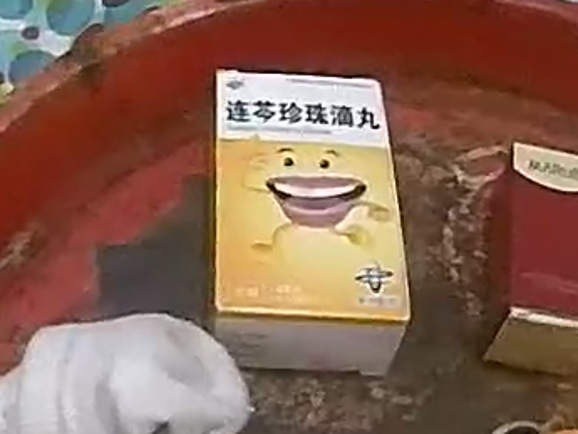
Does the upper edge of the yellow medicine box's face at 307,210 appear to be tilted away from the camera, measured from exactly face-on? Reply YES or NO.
YES
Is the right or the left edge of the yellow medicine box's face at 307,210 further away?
right
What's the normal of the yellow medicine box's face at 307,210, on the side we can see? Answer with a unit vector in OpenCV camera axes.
(0.13, -0.60, -0.79)
